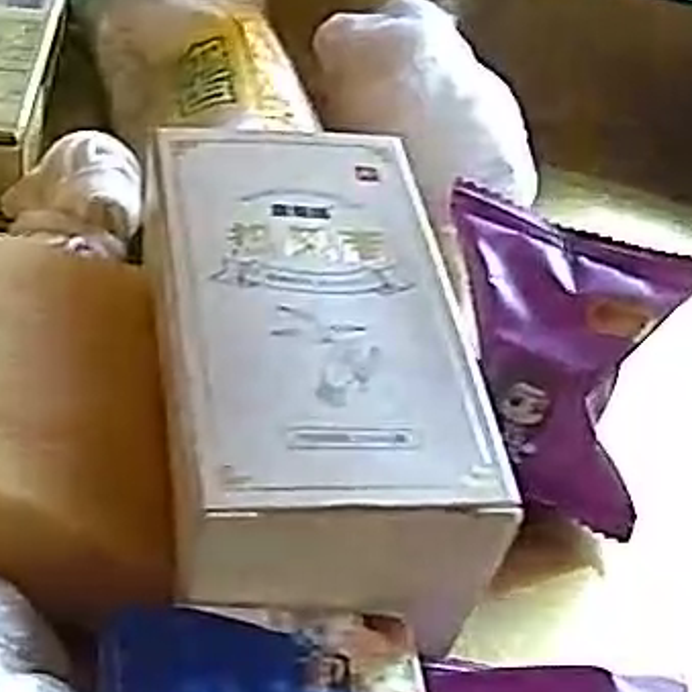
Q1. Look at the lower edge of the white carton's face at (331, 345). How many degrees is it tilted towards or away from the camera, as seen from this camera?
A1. towards by 45°

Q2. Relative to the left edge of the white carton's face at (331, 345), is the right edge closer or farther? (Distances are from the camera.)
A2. farther

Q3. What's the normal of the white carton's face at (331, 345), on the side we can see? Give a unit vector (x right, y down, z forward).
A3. x=0.20, y=-0.69, z=-0.69

